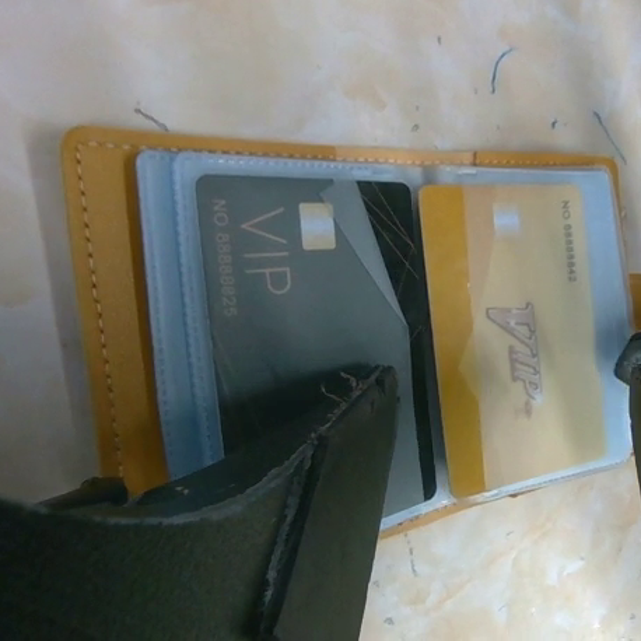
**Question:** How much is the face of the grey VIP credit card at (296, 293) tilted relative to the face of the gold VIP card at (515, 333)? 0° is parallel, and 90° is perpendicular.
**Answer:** 10 degrees

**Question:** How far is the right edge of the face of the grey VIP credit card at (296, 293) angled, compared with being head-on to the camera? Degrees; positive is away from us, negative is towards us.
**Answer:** 21

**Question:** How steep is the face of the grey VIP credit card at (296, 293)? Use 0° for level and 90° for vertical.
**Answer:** 1 degree

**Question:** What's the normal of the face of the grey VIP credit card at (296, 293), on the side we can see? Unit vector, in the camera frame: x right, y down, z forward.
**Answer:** [0.39, 0.01, -0.92]

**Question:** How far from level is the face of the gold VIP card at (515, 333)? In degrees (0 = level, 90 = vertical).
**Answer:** 9 degrees

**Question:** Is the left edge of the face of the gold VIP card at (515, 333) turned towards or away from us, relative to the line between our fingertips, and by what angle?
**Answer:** 31 degrees towards us

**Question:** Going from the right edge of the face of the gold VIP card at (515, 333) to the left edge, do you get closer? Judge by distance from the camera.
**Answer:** yes

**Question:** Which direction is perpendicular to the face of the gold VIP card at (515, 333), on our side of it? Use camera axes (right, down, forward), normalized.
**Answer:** [0.24, 0.00, -0.97]

